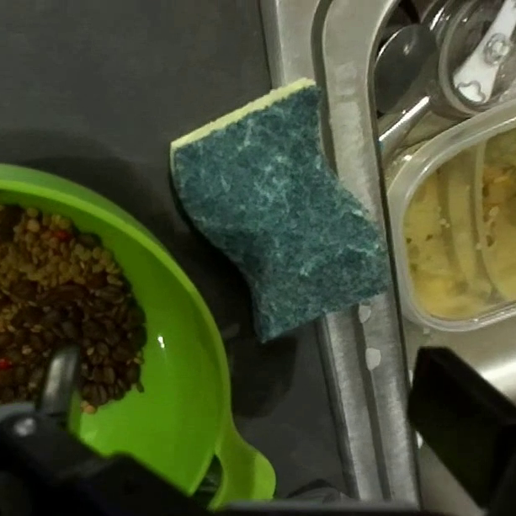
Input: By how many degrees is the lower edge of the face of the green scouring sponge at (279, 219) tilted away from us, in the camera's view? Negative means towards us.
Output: 20
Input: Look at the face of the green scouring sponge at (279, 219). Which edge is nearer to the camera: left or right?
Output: Left.
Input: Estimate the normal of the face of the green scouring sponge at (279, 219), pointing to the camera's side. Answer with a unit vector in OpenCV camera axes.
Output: [0.26, 0.38, -0.89]
